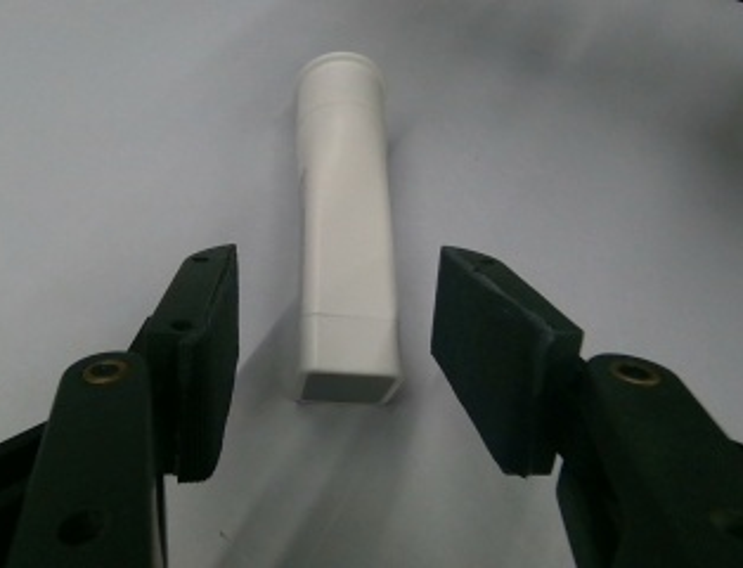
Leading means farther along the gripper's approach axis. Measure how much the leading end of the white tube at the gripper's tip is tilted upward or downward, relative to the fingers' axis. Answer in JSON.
{"direction": "up", "degrees": 45}
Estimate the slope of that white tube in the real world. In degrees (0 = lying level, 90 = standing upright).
5 deg.
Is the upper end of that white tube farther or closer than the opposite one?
Farther.
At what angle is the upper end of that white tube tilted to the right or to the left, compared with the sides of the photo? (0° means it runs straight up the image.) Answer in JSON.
{"direction": "left", "degrees": 4}
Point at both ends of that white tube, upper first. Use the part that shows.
(333, 52) and (357, 404)
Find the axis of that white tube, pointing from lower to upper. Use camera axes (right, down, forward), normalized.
x=-0.08, y=-0.89, z=0.45
